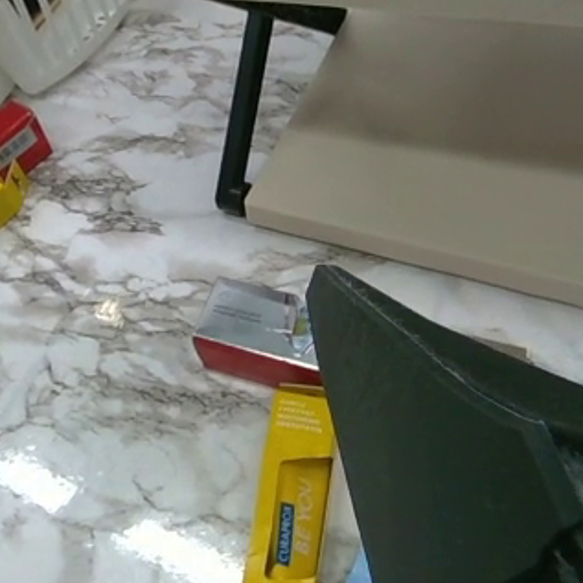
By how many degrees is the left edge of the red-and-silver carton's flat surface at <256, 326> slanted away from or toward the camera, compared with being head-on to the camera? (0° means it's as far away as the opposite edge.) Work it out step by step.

Normal (right, down, forward): (-0.12, -0.52, -0.84)
Result: 10° away

